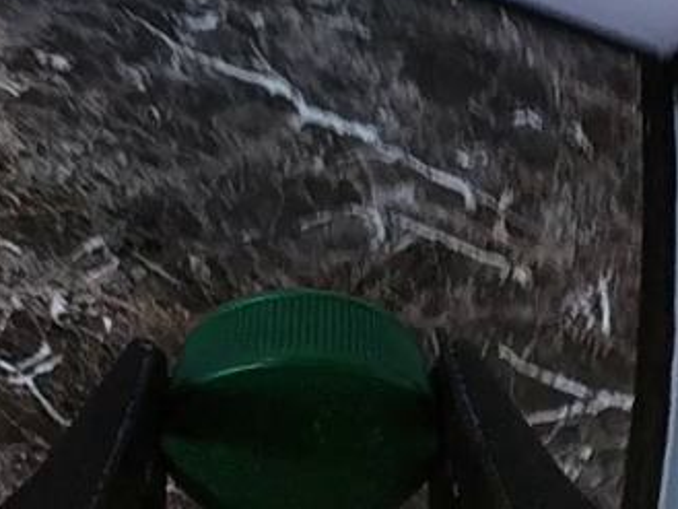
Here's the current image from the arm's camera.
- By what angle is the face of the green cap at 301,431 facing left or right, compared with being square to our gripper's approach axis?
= 2° left
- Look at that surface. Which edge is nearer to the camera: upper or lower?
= upper
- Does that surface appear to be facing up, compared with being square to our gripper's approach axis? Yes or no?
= yes
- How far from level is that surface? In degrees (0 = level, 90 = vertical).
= 48°
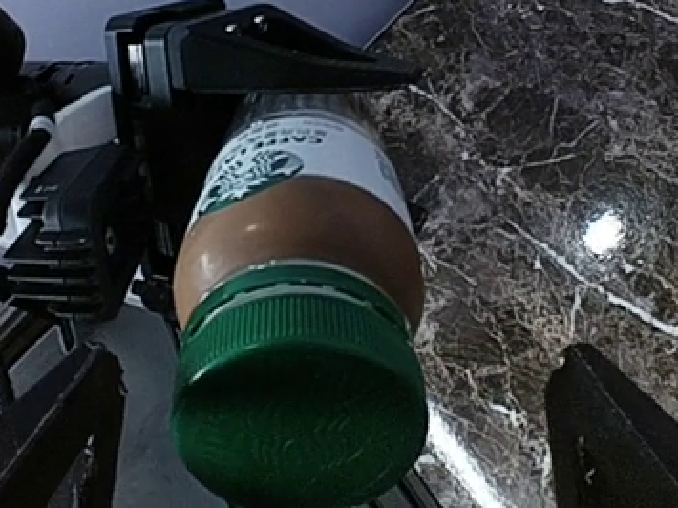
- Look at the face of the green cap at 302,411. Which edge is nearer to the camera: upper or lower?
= upper
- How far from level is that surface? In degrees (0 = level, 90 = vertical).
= 53°
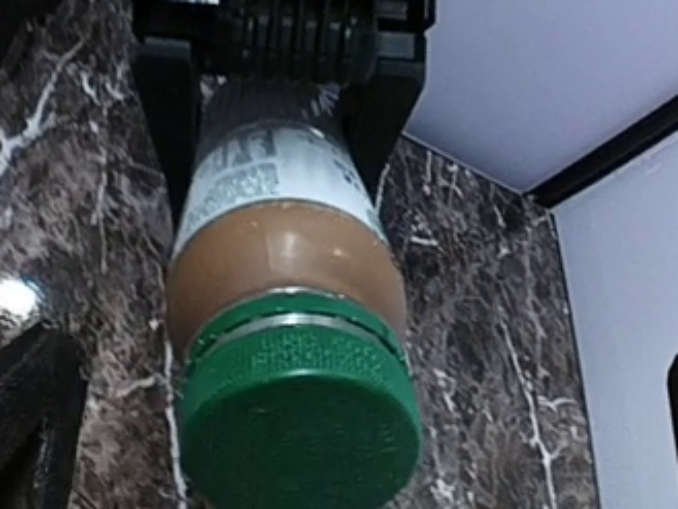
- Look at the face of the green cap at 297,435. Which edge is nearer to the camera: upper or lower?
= upper
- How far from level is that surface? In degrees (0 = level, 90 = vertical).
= 59°
